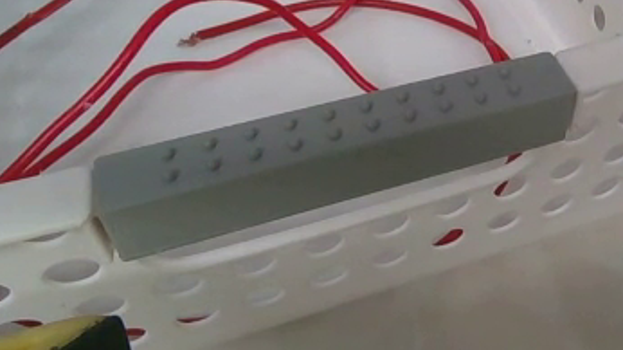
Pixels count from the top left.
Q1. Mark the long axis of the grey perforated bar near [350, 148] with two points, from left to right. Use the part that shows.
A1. [97, 216] and [574, 88]

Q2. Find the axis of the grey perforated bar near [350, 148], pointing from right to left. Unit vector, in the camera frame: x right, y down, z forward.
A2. (-0.96, 0.26, -0.05)

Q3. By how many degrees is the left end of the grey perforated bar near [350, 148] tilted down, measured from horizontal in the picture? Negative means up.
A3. 15

